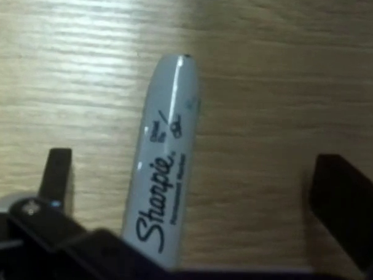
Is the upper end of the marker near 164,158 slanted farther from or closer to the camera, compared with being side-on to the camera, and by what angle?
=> 4 degrees farther
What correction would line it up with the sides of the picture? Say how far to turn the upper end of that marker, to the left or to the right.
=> turn it 10 degrees left
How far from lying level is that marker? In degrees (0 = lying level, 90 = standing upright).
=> 1 degree
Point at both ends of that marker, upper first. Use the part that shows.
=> 183,54 and 146,264
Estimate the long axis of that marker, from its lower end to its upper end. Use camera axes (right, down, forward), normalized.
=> [0.17, -0.98, 0.11]
